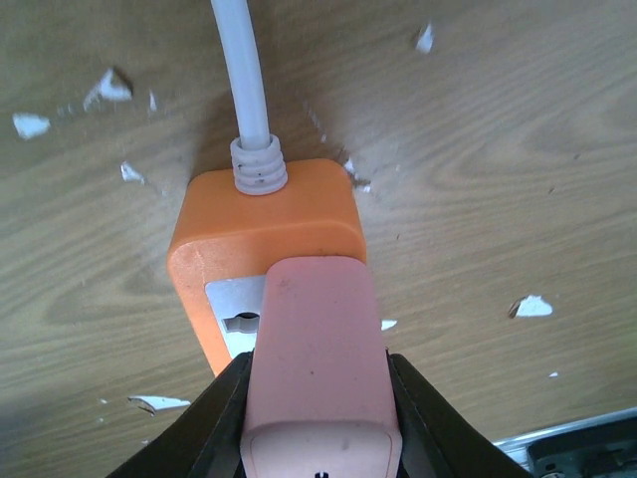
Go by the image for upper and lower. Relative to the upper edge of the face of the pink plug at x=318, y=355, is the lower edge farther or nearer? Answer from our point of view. Nearer.
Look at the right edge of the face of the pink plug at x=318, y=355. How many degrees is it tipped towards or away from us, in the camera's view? 2 degrees towards.
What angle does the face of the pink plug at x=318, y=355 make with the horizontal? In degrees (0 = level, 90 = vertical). 86 degrees.
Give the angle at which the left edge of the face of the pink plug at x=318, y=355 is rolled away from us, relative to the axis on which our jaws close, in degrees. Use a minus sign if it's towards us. 1
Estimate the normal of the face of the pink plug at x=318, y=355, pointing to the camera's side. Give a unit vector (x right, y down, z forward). [-0.03, -0.74, -0.67]
